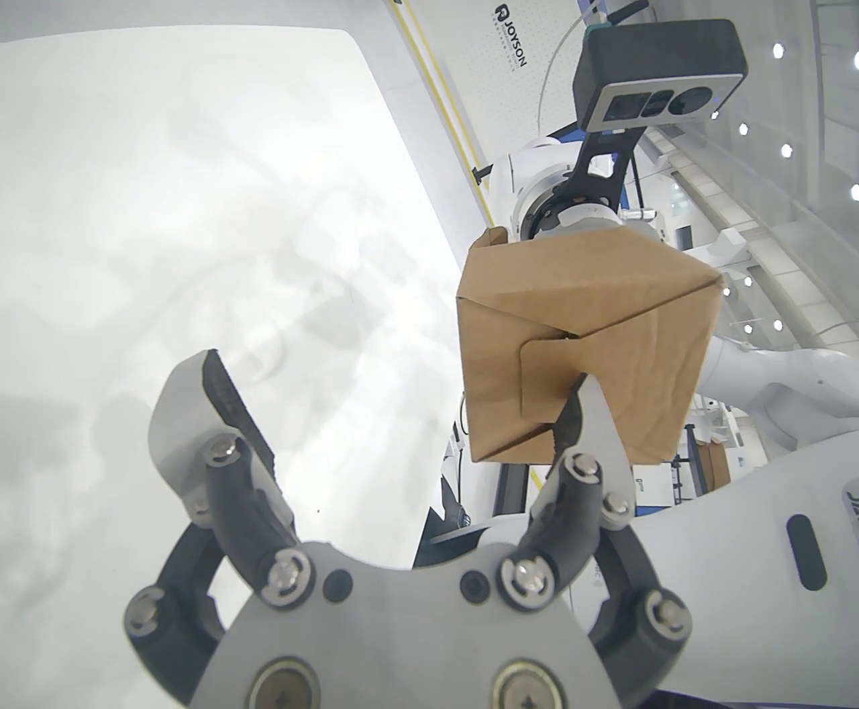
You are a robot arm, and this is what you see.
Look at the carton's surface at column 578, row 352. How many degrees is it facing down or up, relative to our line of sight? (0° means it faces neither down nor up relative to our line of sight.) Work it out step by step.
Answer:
Normal (right, down, forward): [-0.18, 0.50, -0.85]
Result: 31 deg down.
